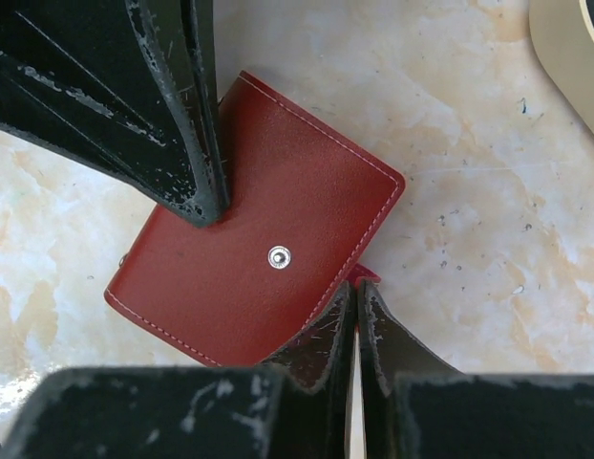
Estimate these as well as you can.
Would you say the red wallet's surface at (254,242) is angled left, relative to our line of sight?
yes
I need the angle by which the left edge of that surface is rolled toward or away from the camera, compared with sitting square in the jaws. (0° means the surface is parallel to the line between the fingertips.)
1 degree toward the camera
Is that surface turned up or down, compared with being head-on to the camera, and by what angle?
9 degrees down
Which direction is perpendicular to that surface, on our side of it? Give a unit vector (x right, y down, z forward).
(-0.14, 0.13, -0.98)
